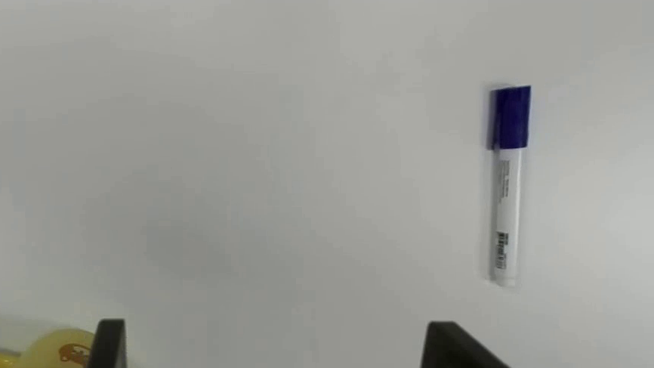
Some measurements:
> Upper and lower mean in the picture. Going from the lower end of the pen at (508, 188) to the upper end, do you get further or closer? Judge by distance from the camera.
Closer
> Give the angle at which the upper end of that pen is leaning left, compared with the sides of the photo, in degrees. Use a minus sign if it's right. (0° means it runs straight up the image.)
-3
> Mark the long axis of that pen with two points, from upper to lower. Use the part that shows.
(513, 87) and (503, 286)
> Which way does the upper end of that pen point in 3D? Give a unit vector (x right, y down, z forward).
[-0.07, -0.98, -0.18]
